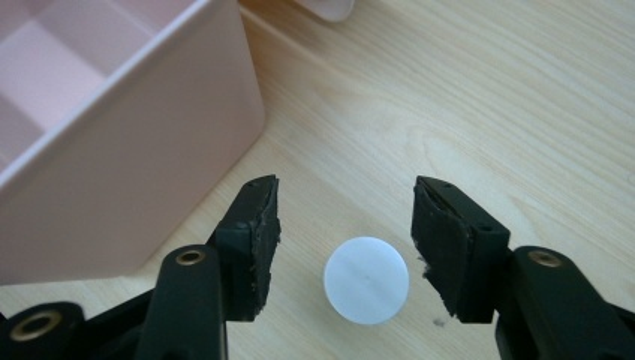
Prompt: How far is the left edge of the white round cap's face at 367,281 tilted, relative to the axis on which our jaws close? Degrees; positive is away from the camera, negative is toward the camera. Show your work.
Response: Normal (right, down, forward): x=0.00, y=-0.30, z=-0.95
Line between the fingertips: x=1.00, y=0.01, z=0.01
Result: 1

